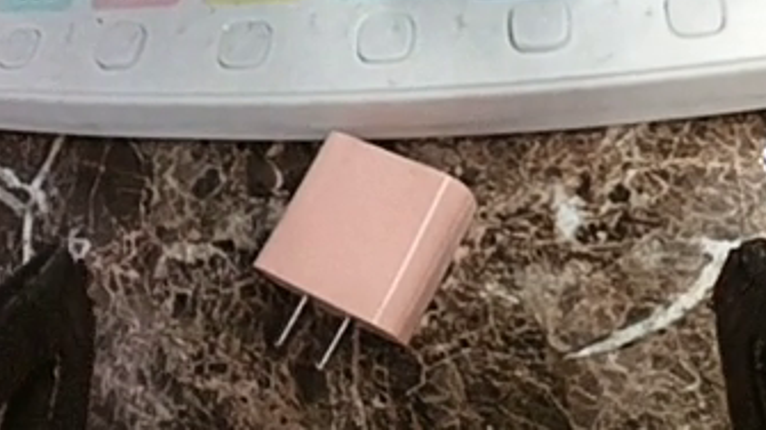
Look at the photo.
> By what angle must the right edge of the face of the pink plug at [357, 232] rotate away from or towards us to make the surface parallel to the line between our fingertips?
turn it 9 deg away from us
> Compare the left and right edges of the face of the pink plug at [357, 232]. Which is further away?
left
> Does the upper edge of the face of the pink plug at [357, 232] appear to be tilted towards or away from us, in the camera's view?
away
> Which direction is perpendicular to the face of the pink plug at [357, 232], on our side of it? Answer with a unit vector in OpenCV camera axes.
[-0.20, -0.34, -0.92]
